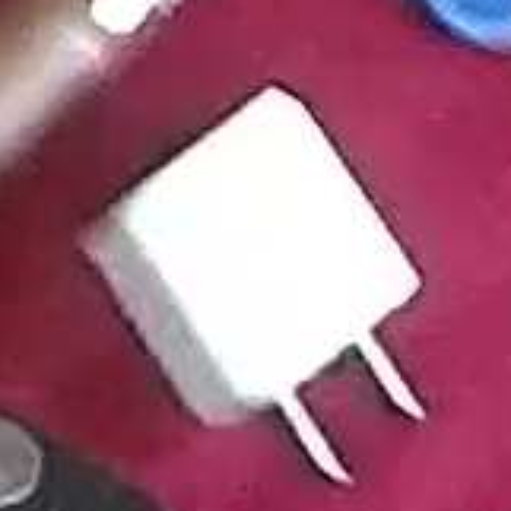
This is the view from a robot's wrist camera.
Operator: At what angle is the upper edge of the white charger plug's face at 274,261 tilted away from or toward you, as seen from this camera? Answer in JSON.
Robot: {"direction": "away", "degrees": 4}
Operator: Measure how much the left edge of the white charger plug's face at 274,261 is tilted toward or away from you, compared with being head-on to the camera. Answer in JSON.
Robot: {"direction": "toward", "degrees": 20}
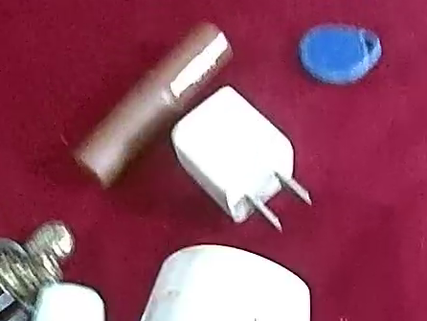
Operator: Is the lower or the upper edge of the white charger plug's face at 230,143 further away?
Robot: upper
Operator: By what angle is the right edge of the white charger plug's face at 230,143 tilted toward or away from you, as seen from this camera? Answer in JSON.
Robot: {"direction": "toward", "degrees": 5}
